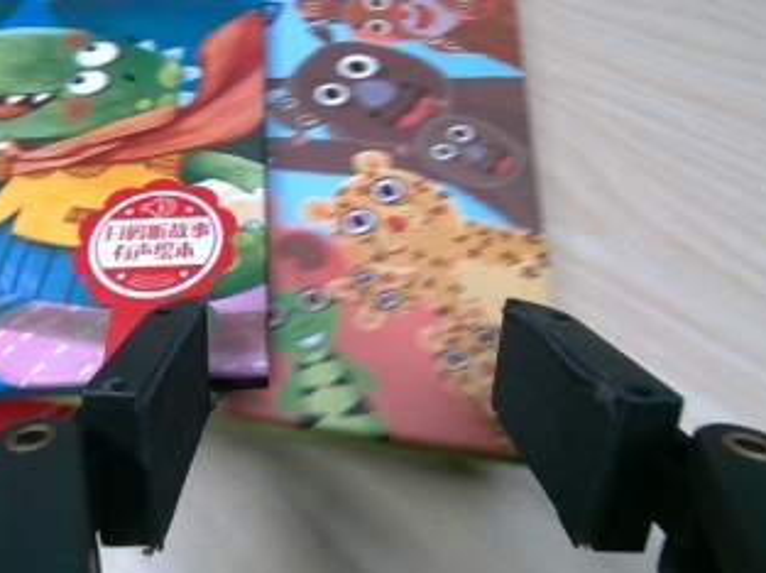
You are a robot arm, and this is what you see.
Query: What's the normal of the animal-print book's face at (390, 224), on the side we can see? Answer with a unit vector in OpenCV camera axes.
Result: [0.13, -0.53, -0.84]
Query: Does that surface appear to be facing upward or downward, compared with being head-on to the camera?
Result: up
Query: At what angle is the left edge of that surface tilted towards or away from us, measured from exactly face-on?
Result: towards by 10 deg
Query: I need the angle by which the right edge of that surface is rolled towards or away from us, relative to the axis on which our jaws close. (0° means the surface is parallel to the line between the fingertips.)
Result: 0 deg
